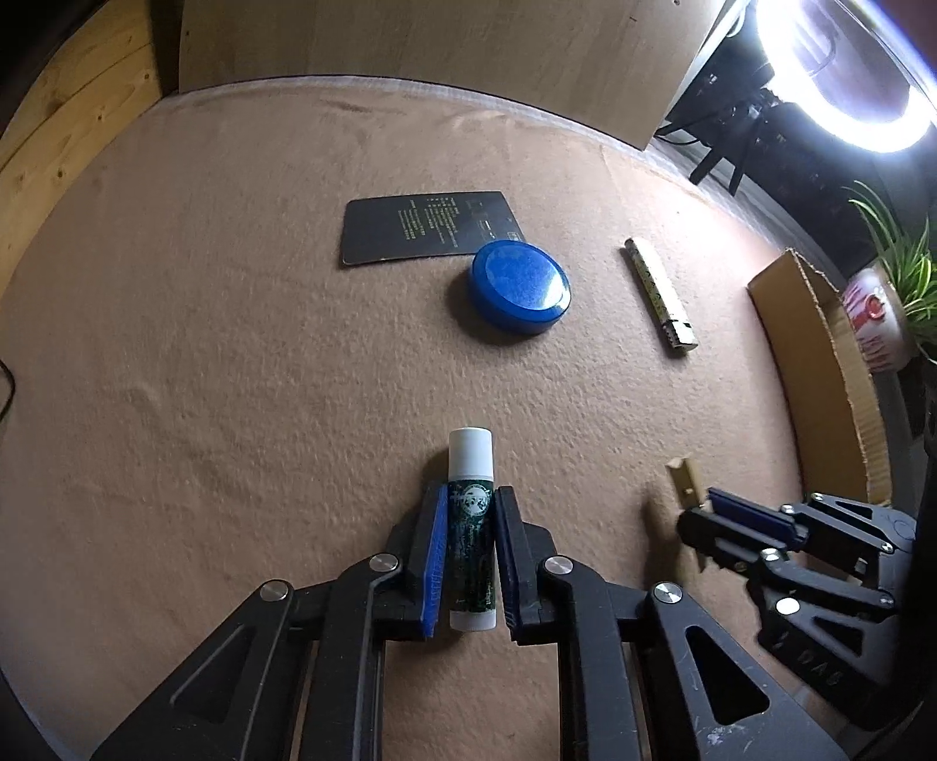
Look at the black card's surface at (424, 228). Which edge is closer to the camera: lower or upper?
The lower edge.
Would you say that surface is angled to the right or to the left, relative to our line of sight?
To the right.
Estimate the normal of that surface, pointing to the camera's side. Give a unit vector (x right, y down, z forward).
(0.24, -0.40, -0.89)
